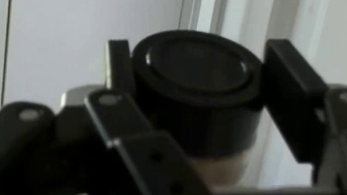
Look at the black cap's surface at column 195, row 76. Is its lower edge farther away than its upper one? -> Nope
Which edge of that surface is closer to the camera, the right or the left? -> Left
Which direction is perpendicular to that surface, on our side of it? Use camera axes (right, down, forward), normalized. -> x=0.18, y=-0.82, z=-0.54
